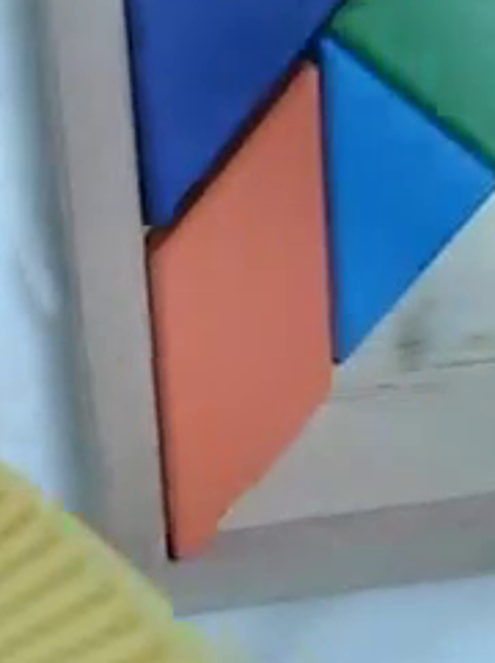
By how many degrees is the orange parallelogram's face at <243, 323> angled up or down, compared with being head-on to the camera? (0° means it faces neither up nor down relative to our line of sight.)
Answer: Down by 22°.
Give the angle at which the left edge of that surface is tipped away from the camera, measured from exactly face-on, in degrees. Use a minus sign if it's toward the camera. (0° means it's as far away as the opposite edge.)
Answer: -19
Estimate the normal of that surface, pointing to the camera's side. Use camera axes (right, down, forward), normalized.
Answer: (0.30, 0.37, -0.88)
